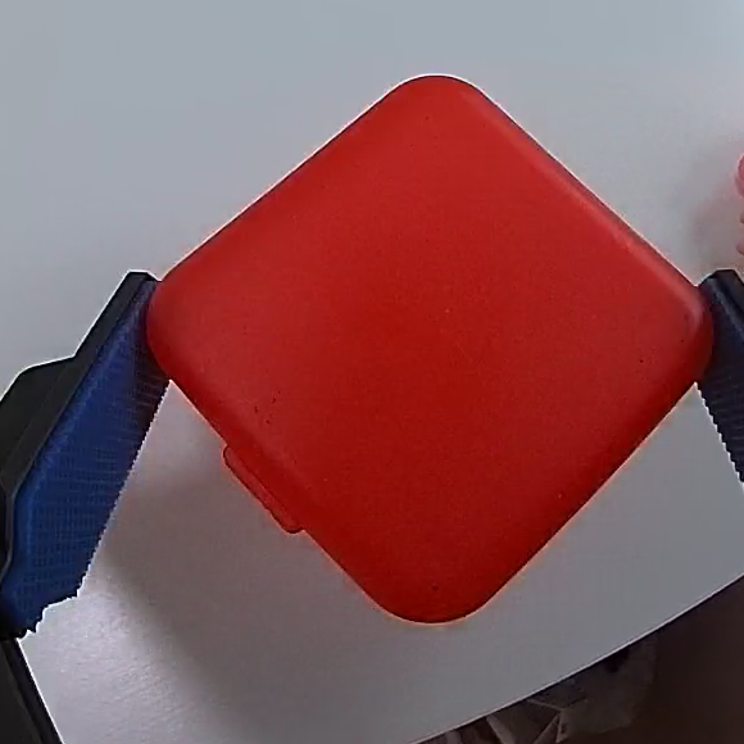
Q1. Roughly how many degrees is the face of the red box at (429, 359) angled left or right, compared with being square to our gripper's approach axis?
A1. 4° right

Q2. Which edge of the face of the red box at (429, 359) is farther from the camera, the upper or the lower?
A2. Upper

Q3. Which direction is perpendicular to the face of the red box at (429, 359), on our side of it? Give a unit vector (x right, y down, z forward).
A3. [-0.01, -0.15, -0.99]

